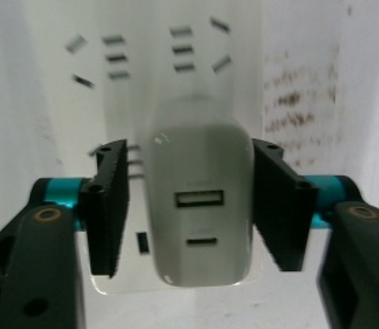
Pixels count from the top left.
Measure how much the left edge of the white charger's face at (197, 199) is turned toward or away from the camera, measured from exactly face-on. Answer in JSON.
{"direction": "toward", "degrees": 5}
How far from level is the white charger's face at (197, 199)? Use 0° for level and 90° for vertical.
6°.
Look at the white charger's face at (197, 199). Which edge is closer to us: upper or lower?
The upper edge.
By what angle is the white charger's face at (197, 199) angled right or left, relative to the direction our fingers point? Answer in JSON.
{"direction": "left", "degrees": 3}
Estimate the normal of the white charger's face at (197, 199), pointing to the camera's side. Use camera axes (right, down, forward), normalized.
(0.05, 0.24, -0.97)
